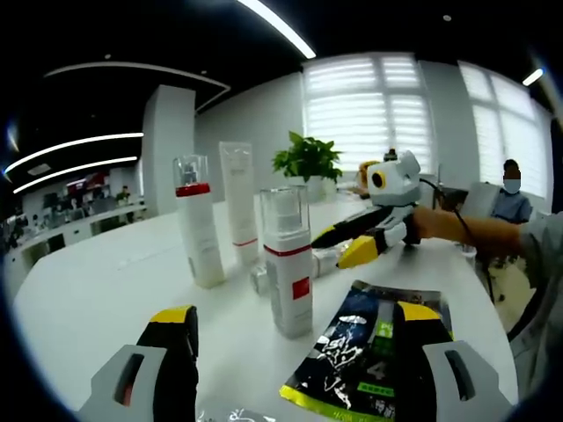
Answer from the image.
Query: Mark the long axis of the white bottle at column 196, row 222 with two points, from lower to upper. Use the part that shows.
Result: column 210, row 287 and column 190, row 155
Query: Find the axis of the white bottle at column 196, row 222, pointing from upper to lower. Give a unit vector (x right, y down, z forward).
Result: [0.08, 0.99, 0.13]
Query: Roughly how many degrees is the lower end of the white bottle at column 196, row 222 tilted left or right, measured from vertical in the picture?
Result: 9° right
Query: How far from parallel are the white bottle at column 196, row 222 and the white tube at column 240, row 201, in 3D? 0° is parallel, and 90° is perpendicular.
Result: 1°
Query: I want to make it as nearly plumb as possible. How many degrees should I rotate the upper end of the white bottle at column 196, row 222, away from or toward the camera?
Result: turn it 3° toward the camera
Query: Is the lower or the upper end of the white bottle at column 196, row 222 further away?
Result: lower
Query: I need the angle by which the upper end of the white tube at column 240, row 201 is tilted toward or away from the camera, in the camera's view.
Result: 4° toward
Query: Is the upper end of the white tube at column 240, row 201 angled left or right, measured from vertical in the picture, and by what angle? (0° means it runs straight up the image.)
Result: 5° left
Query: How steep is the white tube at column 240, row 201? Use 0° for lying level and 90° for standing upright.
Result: 87°
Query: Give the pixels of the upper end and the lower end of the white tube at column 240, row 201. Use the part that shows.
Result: column 237, row 140 and column 247, row 263
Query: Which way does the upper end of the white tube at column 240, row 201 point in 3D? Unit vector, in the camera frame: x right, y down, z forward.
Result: [-0.07, -0.99, -0.13]
